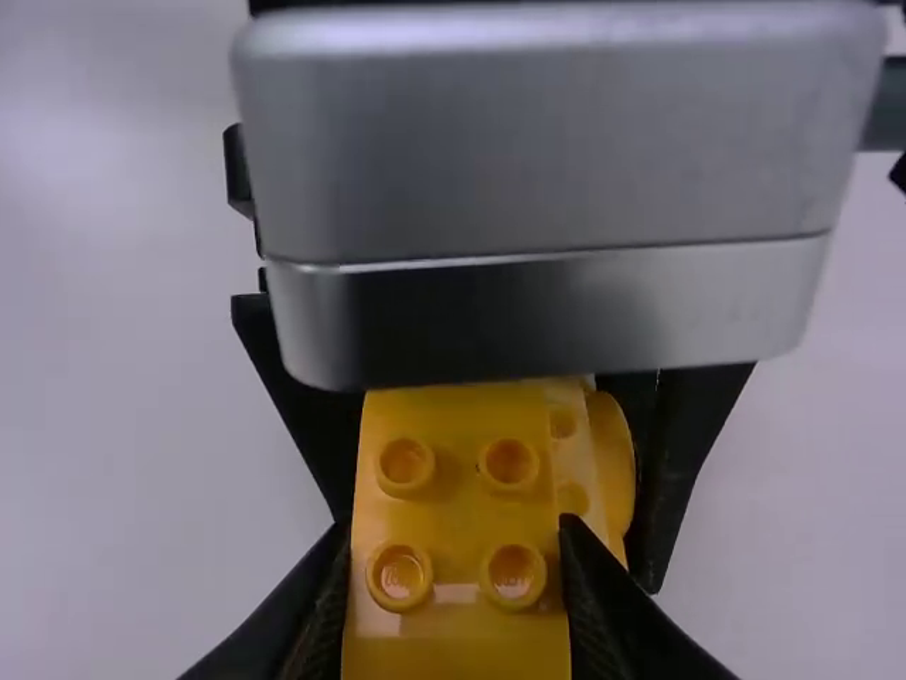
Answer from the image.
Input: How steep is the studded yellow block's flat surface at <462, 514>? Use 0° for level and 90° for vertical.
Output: 1°
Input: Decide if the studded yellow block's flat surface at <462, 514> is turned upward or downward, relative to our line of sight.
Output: up
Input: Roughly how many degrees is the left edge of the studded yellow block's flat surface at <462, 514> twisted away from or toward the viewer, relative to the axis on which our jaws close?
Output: toward by 2°
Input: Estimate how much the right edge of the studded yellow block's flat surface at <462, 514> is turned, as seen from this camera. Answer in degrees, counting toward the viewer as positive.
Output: -2
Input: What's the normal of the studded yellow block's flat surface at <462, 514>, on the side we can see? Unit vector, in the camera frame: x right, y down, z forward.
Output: [0.02, -0.56, -0.83]
